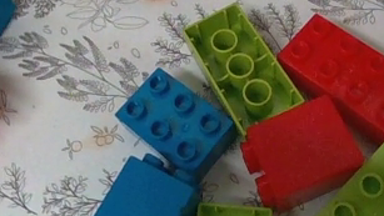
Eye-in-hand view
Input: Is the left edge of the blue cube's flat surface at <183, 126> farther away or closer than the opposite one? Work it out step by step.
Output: Normal (right, down, forward): [-0.17, -0.37, -0.91]
Result: Farther away
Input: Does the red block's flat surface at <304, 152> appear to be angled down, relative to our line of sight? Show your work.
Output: Normal (right, down, forward): [-0.15, -0.36, -0.92]
Result: No
